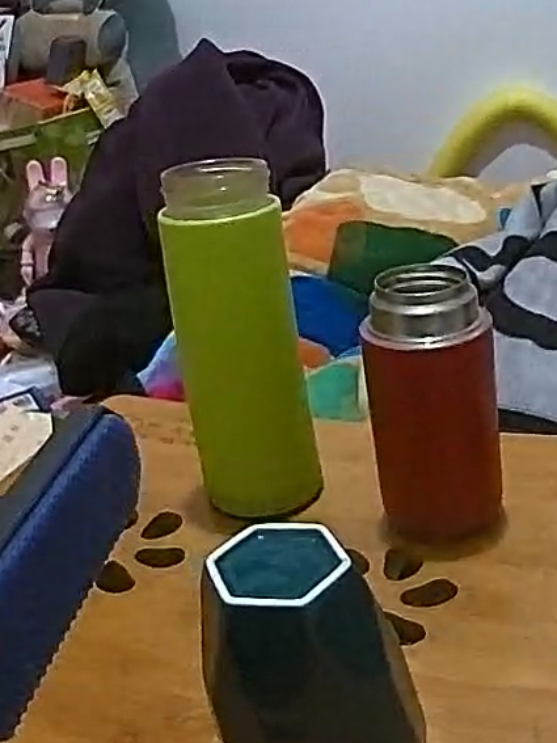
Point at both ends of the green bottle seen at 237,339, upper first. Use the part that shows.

214,159 and 268,517

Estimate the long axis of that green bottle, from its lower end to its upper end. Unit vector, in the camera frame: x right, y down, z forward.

[-0.12, -0.91, -0.41]

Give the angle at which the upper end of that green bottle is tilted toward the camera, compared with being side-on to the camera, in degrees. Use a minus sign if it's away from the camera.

23

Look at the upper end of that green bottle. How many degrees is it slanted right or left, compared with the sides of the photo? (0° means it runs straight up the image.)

Left by 9 deg

